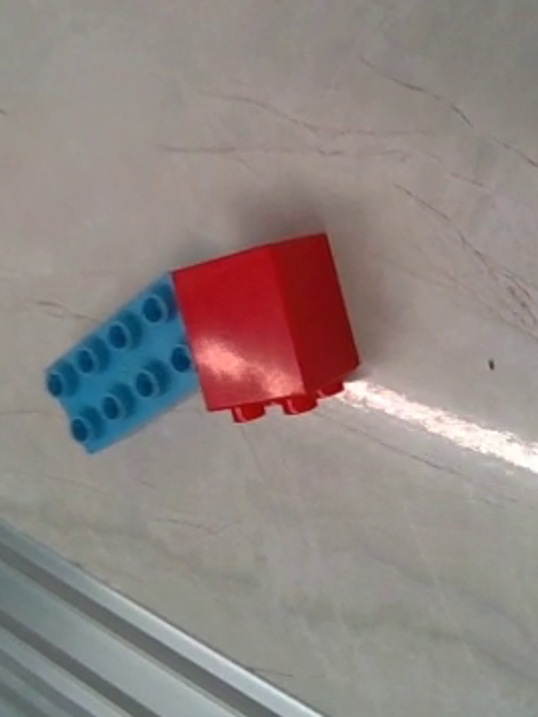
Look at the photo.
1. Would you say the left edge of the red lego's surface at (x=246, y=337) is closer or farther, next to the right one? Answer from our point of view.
Farther
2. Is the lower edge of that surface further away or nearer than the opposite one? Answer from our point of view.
Further away
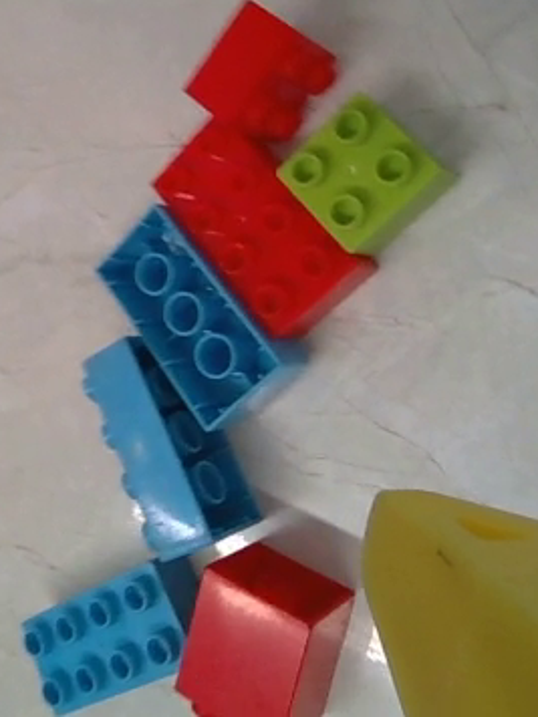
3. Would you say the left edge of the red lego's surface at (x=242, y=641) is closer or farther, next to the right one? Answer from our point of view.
Farther
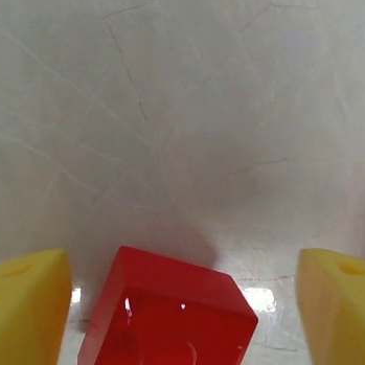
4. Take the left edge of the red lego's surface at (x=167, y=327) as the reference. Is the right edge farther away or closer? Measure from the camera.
Farther away
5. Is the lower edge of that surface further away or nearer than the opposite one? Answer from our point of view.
Further away
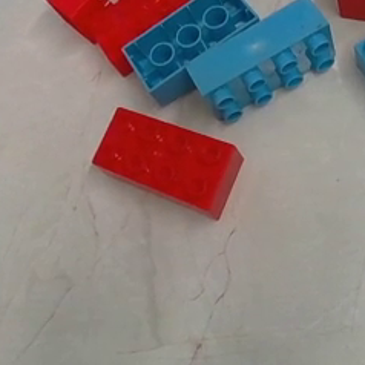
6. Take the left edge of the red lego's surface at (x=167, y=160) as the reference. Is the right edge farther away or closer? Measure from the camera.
Closer
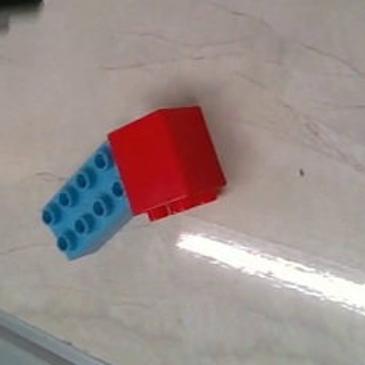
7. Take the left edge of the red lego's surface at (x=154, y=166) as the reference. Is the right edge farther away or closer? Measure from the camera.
Closer
